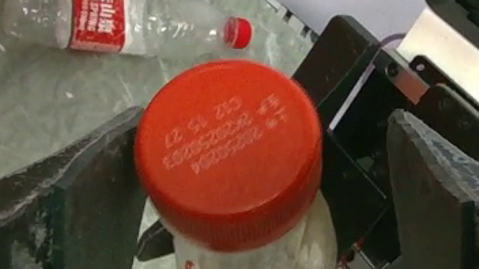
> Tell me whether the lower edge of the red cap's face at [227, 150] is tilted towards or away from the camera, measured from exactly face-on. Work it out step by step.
Normal (right, down, forward): x=-0.10, y=-0.39, z=-0.91
Result: towards the camera
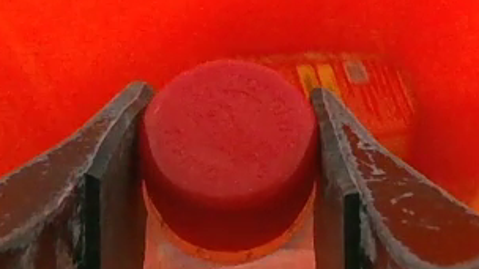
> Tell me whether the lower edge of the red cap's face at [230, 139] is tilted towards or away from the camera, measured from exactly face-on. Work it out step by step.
Normal (right, down, forward): x=0.02, y=-0.49, z=-0.87
Result: towards the camera
